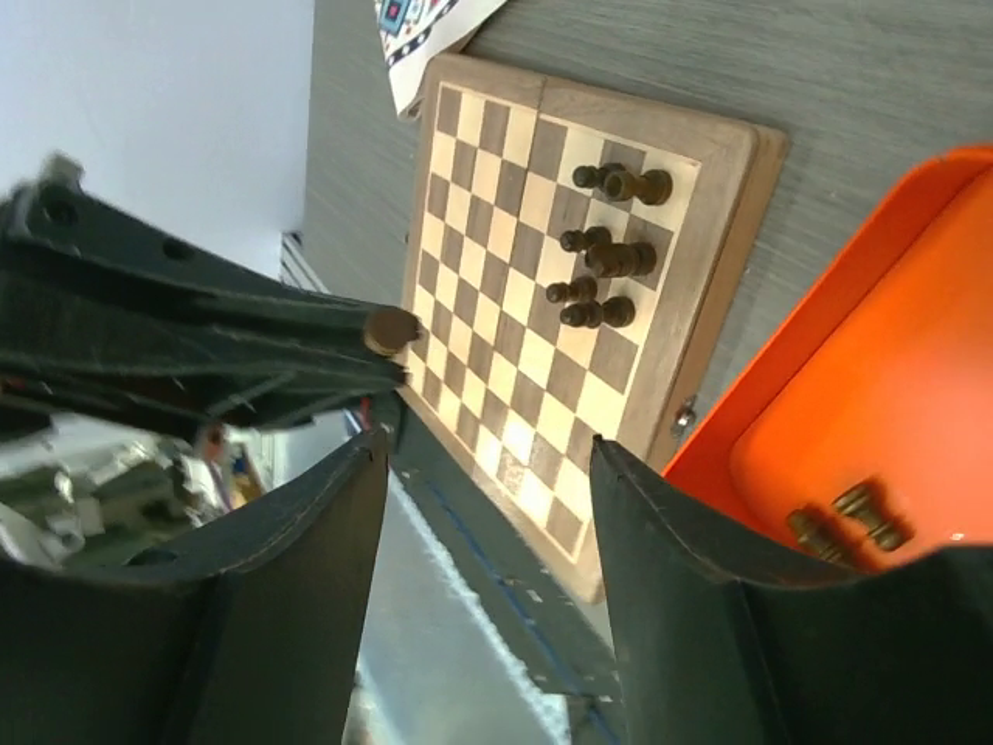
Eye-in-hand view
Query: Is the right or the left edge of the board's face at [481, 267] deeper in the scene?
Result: The left edge
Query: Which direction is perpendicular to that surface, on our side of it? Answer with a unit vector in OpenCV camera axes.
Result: x=-0.82, y=0.15, z=-0.56
